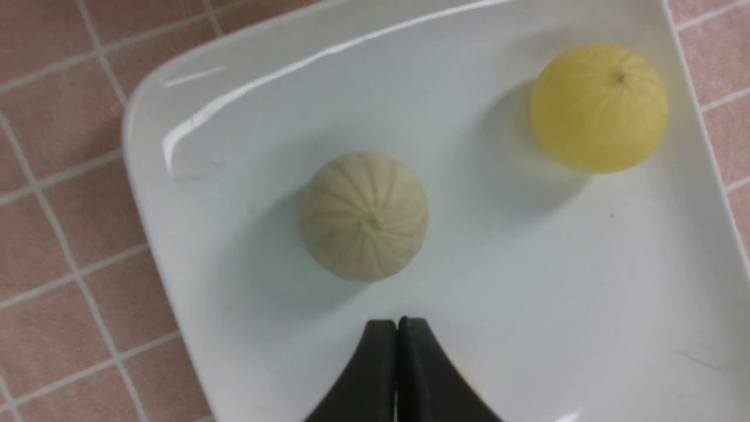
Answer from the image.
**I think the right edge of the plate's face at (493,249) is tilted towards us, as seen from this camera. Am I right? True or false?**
False.

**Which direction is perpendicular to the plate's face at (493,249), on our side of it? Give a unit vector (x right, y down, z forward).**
[0.13, 0.03, -0.99]

